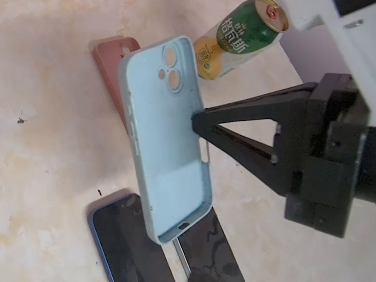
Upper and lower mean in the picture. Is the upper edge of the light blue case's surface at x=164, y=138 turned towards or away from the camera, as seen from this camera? towards the camera
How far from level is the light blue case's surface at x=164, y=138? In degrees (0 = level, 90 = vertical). 27°
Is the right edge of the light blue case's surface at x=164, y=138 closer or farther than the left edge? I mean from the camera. farther
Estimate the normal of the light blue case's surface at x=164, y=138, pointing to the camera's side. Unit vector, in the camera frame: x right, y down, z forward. [0.80, 0.11, -0.58]
